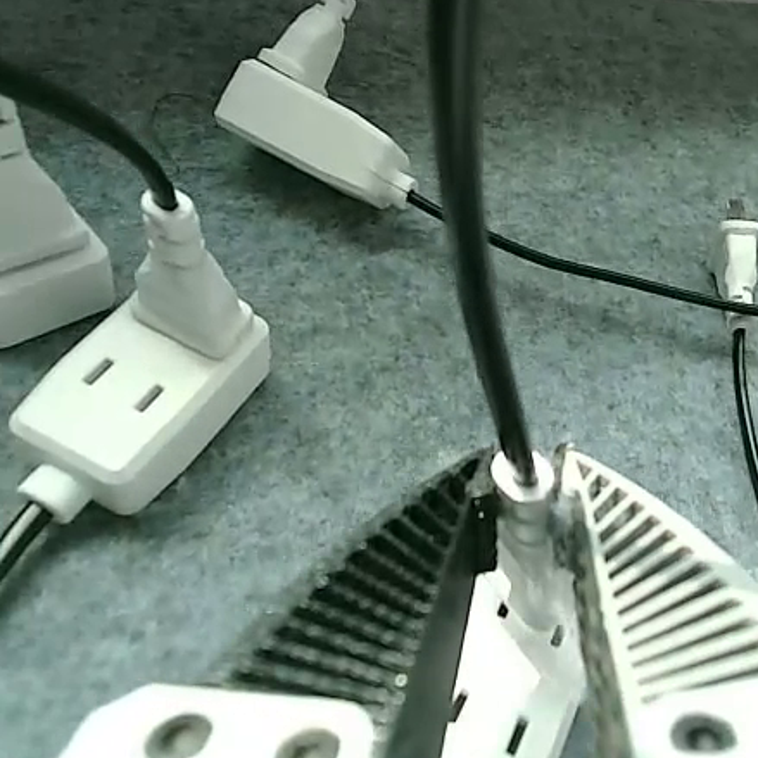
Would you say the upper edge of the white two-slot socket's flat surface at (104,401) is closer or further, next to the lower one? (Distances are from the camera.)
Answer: further
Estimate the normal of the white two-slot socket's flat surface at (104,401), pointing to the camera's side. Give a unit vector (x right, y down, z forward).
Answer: [0.05, -0.45, -0.89]
